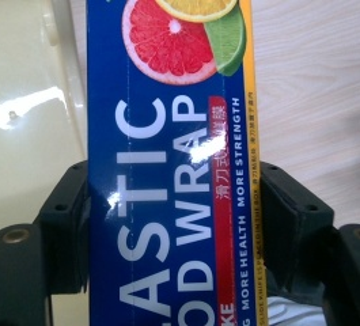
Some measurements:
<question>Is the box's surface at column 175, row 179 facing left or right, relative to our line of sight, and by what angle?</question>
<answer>Right by 9 deg</answer>
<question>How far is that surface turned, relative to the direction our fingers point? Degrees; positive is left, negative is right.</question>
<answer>-3</answer>
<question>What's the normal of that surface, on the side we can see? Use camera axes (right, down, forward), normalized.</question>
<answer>(0.17, -0.10, -0.98)</answer>
